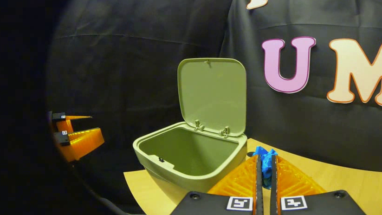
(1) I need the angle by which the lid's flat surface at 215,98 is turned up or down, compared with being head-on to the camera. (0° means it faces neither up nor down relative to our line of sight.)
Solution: 13 degrees down
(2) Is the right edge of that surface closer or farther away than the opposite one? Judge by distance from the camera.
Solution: closer
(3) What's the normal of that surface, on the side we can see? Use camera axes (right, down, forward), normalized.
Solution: [-0.59, 0.26, -0.77]
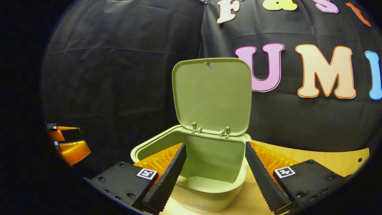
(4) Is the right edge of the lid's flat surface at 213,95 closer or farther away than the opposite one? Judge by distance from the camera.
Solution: closer
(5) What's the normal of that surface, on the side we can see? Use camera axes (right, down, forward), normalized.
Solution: [-0.43, 0.31, -0.85]
